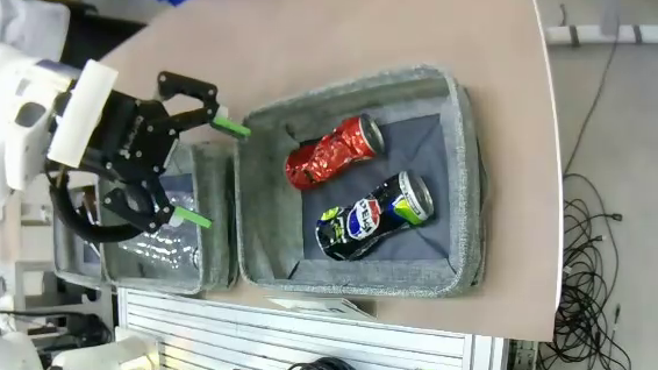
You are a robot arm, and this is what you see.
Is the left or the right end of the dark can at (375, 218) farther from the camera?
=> Left
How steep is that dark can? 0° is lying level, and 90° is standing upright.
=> 5 degrees
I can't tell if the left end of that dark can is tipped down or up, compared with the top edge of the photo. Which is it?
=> Down
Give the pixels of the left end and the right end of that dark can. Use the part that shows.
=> (322, 248) and (427, 189)
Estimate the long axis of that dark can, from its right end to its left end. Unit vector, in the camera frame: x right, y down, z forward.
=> [-0.71, 0.48, 0.51]
